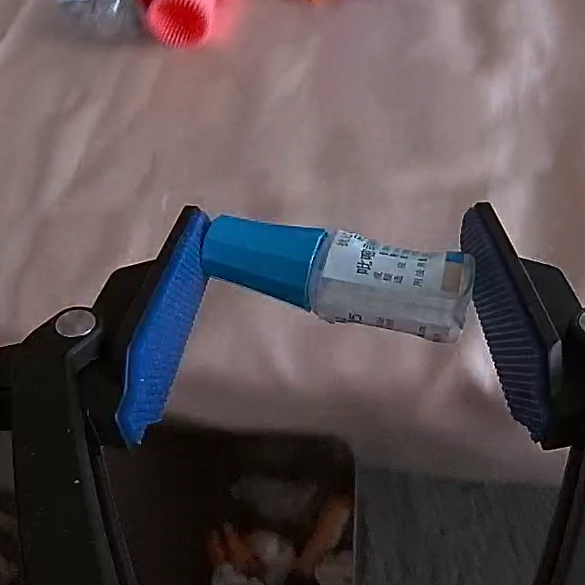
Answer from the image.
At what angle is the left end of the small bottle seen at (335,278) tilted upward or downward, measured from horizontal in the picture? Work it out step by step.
Ends: left (204,239); right (467,308)
Result: 15° upward
